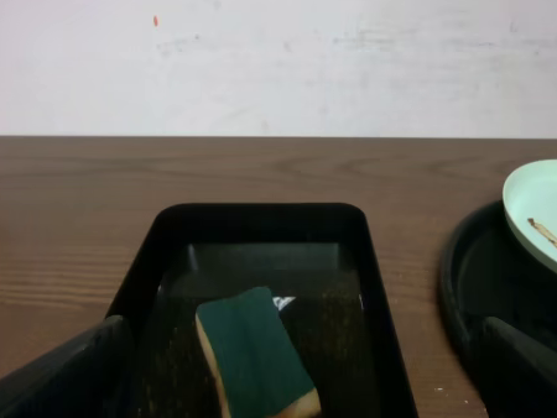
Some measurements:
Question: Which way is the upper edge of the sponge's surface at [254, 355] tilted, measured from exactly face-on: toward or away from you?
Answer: Away

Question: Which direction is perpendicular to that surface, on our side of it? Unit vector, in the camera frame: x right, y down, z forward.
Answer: [-0.01, -0.81, -0.58]

